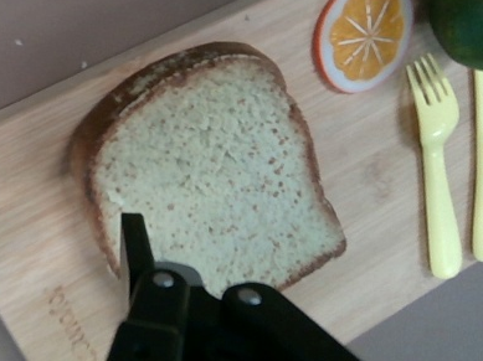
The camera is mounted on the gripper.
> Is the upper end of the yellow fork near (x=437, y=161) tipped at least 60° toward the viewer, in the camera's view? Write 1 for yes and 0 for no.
0
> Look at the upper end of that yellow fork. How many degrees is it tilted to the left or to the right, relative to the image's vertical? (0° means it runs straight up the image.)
left by 4°
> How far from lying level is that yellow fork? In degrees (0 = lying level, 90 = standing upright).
4°
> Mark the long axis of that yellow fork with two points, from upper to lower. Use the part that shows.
(x=429, y=53) and (x=445, y=278)
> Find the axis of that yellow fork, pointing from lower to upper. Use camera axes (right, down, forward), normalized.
x=-0.19, y=-0.72, z=-0.67
